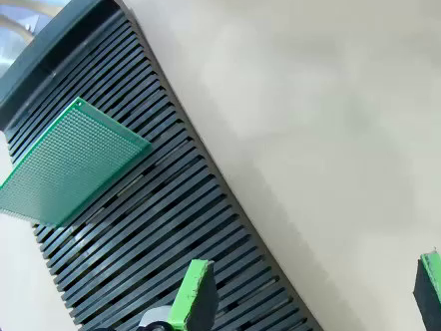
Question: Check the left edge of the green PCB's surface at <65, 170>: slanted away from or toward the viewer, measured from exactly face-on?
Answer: Toward the viewer.

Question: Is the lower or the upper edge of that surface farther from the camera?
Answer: The lower edge.

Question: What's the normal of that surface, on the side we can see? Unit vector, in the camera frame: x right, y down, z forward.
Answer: [0.41, 0.77, -0.49]

